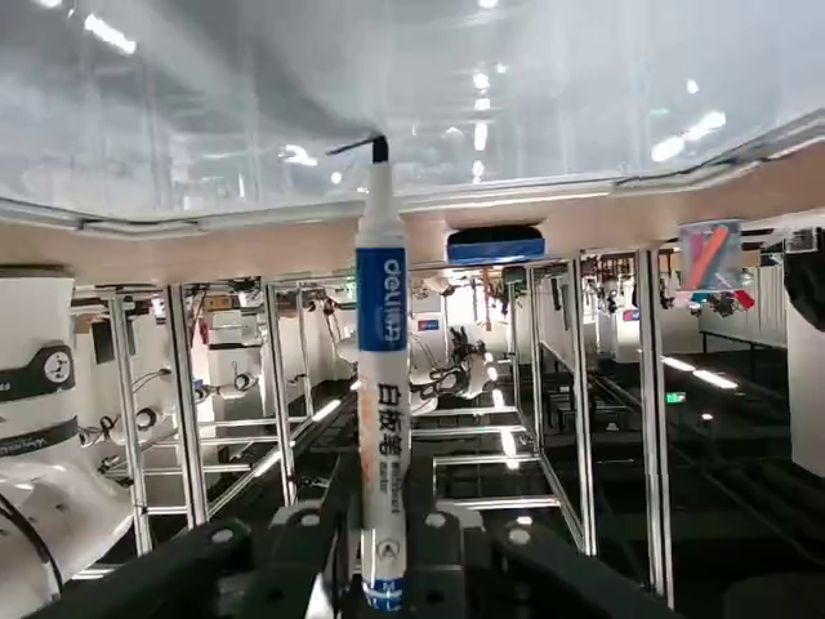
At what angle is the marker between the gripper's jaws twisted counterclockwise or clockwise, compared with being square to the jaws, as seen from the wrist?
0 deg
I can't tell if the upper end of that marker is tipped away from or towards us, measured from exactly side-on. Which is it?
towards us
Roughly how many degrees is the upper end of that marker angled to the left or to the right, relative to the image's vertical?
to the left by 1 deg
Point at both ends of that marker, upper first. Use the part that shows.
(380, 136) and (385, 611)
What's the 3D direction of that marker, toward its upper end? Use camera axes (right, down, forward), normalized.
[0.00, -0.99, -0.10]
